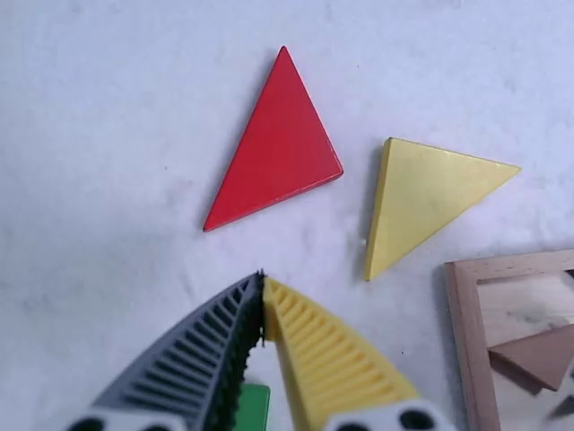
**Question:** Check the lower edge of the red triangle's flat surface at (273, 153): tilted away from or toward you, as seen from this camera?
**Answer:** Toward me.

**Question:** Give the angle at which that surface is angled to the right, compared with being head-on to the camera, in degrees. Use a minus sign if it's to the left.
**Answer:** 6

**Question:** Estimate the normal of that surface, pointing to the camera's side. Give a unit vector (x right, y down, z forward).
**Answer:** [0.13, -0.16, -0.98]

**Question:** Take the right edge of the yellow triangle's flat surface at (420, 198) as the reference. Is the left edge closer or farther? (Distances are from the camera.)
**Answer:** Closer.

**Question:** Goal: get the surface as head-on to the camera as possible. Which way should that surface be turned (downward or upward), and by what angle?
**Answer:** Turn it 12 degrees downward.

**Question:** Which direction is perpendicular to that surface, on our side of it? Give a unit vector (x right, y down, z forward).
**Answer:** [0.13, -0.16, -0.98]

